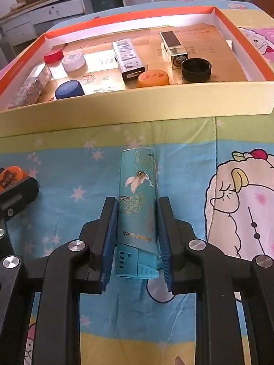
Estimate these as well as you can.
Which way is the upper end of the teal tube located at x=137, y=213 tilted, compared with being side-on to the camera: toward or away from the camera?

Away.

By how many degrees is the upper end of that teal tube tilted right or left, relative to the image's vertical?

0°.

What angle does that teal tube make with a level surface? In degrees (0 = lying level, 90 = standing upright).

0°.

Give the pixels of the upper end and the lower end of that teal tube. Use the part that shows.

x=137, y=148 and x=138, y=278

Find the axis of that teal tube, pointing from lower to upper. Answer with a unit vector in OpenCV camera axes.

(0.00, -0.86, 0.51)

